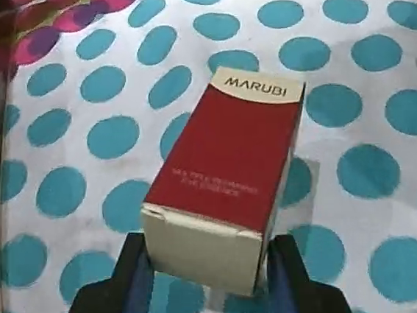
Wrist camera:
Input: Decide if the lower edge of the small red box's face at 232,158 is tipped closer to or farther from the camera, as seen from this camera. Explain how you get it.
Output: Normal (right, down, forward): [0.08, -0.61, -0.79]
Result: Closer.
